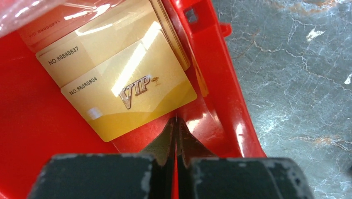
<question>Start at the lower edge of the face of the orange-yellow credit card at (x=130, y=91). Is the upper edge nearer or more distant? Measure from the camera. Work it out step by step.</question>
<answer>Normal (right, down, forward): (0.04, 0.41, -0.91)
Result: nearer</answer>
